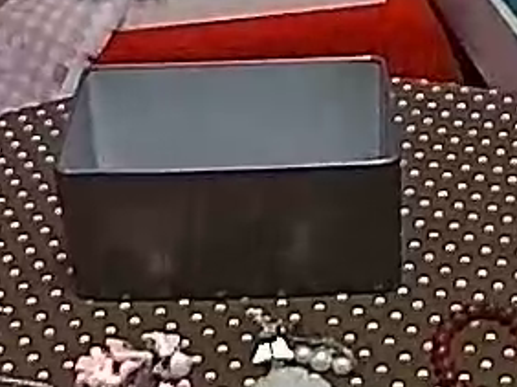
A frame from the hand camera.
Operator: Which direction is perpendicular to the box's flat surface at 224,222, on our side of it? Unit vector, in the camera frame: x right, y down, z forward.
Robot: [0.00, 0.56, -0.83]
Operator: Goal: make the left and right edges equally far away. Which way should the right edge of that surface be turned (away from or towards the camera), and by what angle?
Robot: Turn it away from the camera by 2 degrees.
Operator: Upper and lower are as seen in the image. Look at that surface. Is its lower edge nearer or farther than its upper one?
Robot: Farther.
